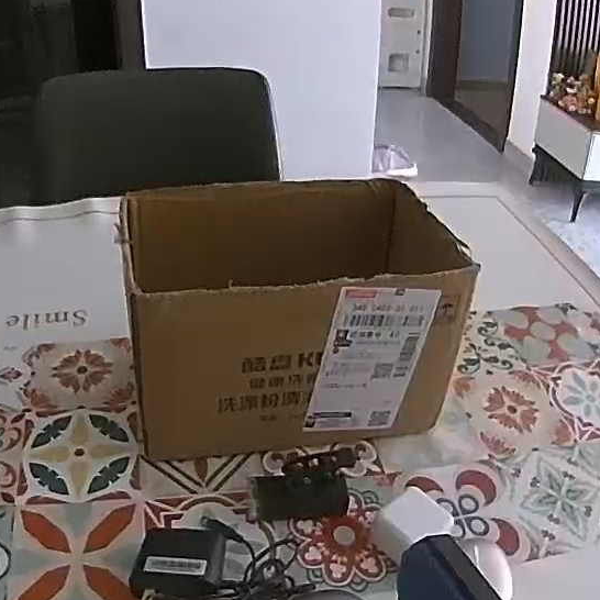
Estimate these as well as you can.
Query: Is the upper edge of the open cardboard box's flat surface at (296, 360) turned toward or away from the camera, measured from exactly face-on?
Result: toward
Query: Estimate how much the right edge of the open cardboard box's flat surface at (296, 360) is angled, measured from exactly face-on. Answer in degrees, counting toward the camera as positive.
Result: -16
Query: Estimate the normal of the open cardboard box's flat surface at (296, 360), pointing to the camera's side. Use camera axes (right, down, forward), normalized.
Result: (0.23, 0.57, -0.79)
